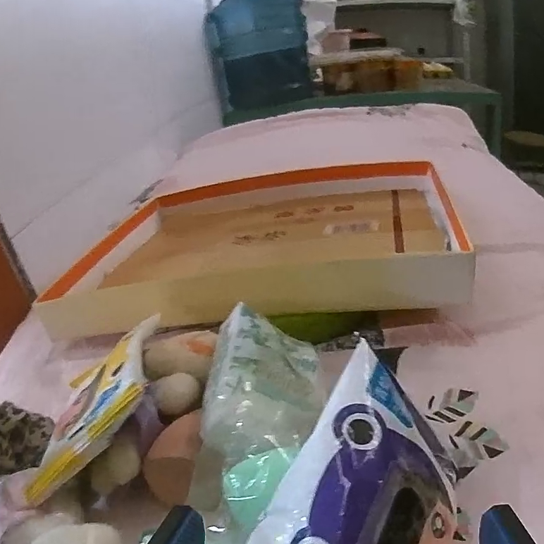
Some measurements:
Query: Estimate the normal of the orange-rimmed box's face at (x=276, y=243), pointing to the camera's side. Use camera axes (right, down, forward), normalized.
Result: x=-0.20, y=-0.91, z=-0.37
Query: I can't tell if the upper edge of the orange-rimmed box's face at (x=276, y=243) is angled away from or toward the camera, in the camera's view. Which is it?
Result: away
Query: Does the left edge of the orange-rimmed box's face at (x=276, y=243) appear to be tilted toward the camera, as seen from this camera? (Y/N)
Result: N
